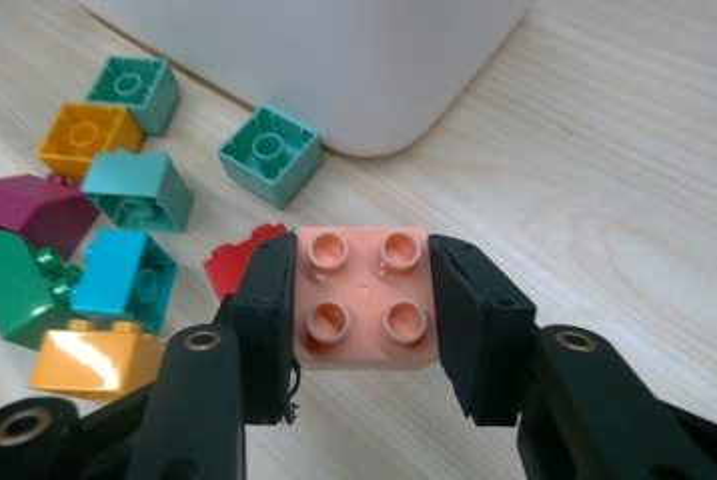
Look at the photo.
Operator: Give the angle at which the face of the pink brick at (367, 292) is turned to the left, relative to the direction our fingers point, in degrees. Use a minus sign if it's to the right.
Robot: 2
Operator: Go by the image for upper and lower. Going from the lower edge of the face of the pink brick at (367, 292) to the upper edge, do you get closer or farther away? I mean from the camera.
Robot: farther away
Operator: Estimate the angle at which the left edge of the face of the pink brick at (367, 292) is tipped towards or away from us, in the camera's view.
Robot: 4° towards
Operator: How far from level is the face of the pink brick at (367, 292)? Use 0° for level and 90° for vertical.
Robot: 2°
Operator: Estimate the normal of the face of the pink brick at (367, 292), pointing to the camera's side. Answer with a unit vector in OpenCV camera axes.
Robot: x=0.05, y=-0.46, z=-0.89
